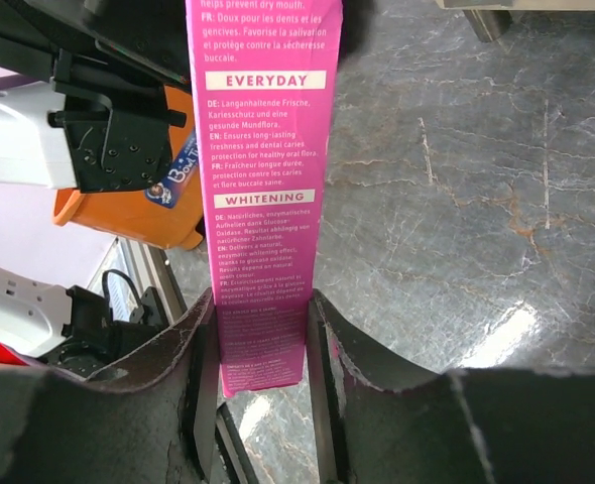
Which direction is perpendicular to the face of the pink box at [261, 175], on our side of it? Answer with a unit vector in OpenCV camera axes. (0.23, 0.55, -0.80)
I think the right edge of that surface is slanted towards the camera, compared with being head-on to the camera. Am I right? no
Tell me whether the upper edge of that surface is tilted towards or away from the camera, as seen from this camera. towards the camera
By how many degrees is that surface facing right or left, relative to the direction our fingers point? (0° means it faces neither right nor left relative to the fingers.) right by 10°
